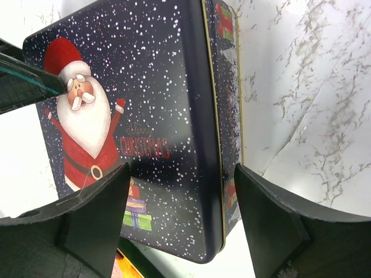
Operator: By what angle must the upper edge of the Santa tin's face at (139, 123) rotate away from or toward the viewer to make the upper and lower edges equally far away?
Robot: turn it away from the viewer by 13 deg
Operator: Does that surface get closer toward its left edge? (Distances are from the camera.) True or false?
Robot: false
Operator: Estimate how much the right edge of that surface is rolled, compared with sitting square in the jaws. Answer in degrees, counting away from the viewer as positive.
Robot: -32
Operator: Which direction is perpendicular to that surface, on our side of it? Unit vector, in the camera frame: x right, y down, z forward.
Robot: x=-0.52, y=0.22, z=-0.83
